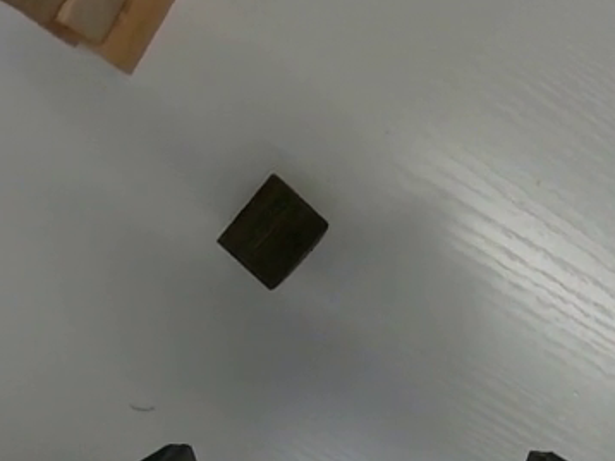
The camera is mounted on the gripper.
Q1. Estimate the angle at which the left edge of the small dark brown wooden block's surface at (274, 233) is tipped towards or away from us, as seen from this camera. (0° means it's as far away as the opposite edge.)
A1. 12° away.

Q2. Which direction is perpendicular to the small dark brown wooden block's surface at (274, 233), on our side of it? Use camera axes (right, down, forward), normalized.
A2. [-0.15, 0.00, -0.99]

